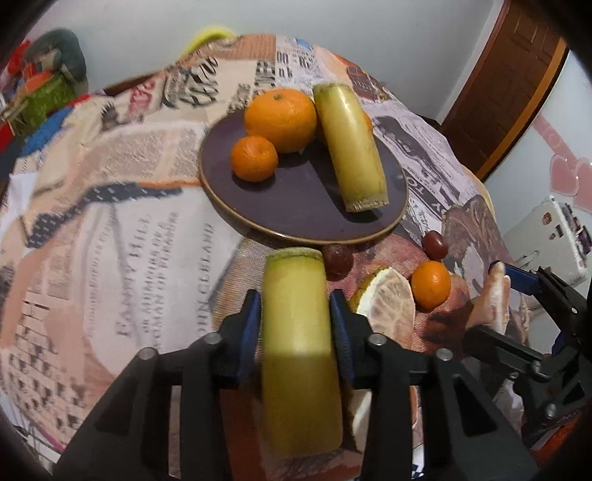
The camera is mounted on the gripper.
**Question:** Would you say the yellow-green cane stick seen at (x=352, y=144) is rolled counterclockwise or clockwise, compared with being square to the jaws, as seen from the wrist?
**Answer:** Counterclockwise.

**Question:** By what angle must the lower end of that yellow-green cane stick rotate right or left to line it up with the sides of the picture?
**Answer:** Turn it 18° left.

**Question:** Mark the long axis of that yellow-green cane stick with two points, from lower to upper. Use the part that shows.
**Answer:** (x=370, y=210) and (x=329, y=80)

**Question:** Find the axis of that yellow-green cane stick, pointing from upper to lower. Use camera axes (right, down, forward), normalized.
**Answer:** [0.22, 0.98, 0.01]

